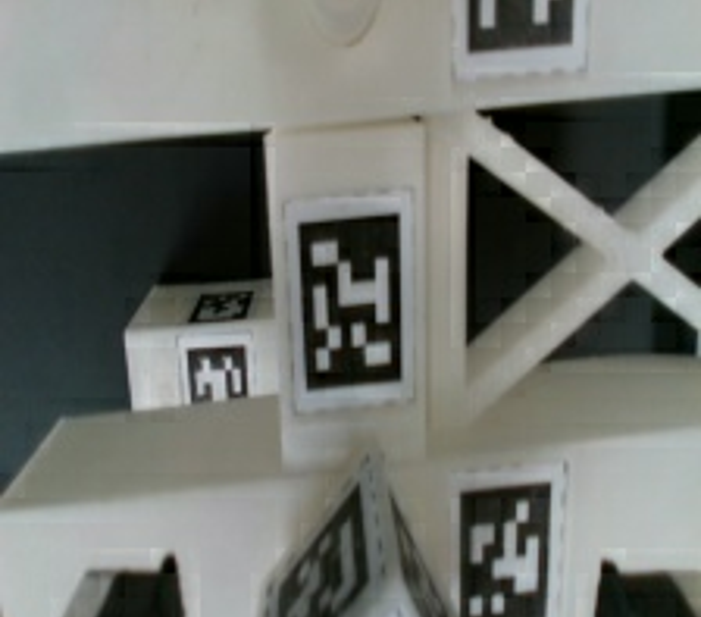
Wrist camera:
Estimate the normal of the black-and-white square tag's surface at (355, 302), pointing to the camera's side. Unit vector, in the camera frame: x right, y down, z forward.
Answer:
[0.04, 0.24, -0.97]
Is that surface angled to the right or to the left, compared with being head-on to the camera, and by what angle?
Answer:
3° to the right.
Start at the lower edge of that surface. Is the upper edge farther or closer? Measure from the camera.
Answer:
Closer.
